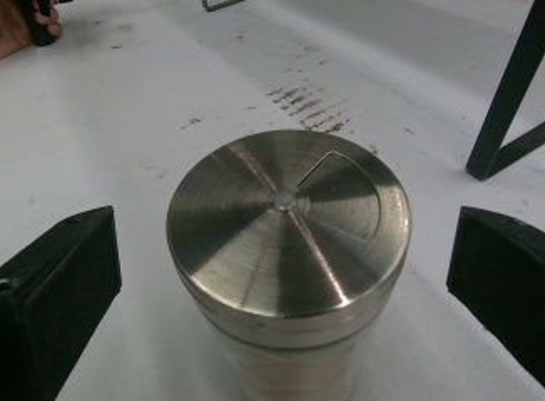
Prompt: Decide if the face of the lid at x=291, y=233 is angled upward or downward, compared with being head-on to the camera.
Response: upward

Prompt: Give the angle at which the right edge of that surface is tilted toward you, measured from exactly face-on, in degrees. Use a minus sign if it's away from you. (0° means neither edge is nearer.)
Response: 2

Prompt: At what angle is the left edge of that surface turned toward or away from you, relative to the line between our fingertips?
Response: away from me by 7 degrees

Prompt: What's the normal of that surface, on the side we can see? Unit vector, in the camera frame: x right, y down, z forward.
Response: x=-0.07, y=-0.66, z=-0.75

